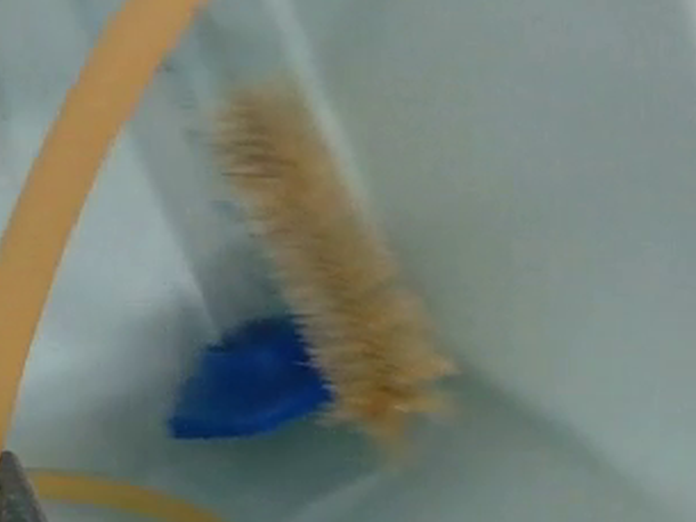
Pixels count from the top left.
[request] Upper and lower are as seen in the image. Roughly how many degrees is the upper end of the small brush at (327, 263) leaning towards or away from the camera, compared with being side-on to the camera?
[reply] towards by 2°
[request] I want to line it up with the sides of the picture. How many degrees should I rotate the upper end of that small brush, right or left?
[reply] turn it right by 27°
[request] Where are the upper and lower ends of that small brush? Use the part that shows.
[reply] (240, 90) and (416, 441)
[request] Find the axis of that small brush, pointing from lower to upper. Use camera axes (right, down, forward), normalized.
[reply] (-0.44, -0.90, -0.04)
